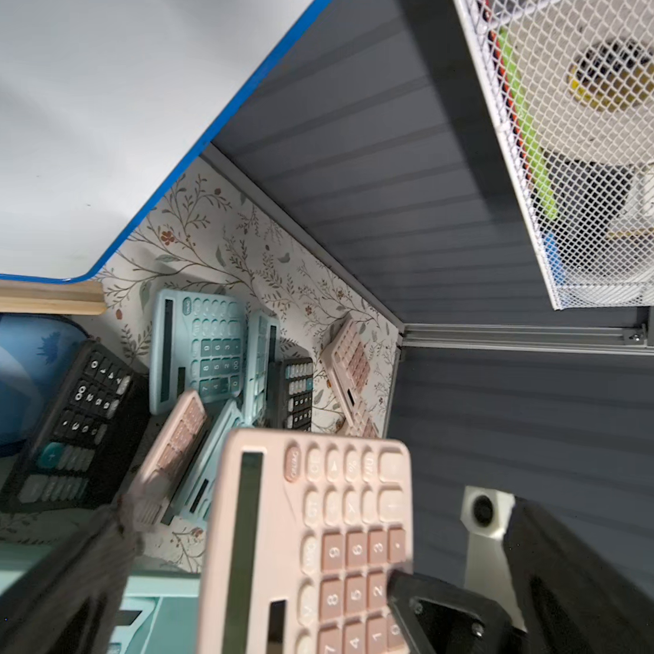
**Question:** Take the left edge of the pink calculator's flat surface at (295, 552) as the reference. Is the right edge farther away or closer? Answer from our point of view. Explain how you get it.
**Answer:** Normal (right, down, forward): (0.58, -0.15, -0.80)
Result: farther away

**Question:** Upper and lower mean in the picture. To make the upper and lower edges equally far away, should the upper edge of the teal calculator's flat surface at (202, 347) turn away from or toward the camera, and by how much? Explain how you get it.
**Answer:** Normal (right, down, forward): (0.87, 0.01, -0.48)
Result: turn it away from the camera by 3 degrees

